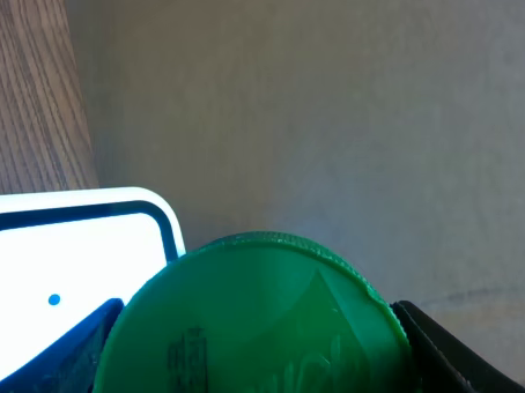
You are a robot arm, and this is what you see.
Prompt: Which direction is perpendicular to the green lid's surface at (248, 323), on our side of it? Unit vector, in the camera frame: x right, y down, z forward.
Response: (-0.03, -0.07, -1.00)

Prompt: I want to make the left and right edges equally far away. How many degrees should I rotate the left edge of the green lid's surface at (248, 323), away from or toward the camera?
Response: Turn it 4 degrees toward the camera.

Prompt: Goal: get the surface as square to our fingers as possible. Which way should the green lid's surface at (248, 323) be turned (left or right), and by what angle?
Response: 0 degrees.

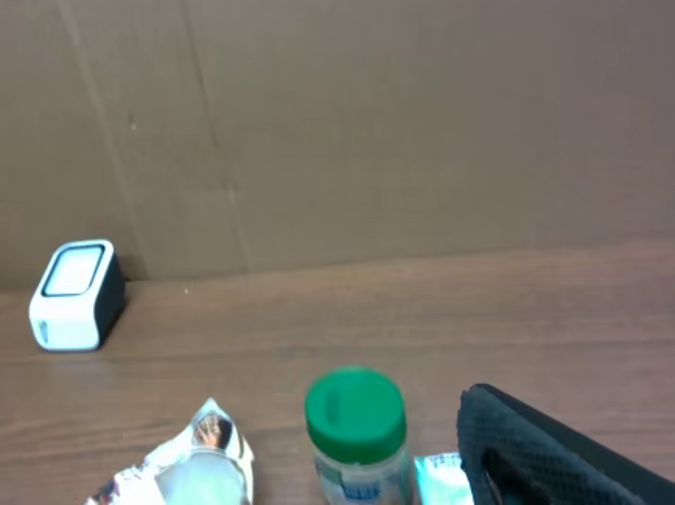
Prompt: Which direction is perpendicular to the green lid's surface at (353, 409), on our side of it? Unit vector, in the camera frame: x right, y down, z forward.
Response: (-0.12, -0.84, -0.52)

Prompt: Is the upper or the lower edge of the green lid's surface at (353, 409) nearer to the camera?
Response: Lower.

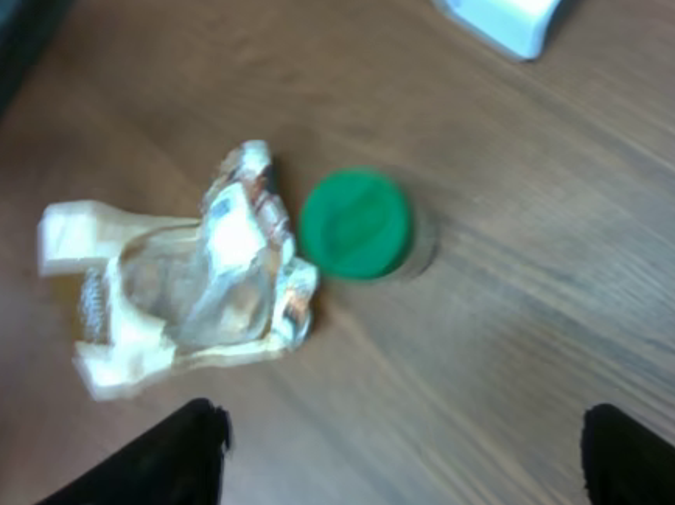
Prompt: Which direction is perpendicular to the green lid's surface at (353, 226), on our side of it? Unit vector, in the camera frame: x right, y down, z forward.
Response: (-0.38, -0.08, -0.92)

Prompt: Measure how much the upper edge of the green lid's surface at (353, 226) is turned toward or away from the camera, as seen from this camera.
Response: 8 degrees away.

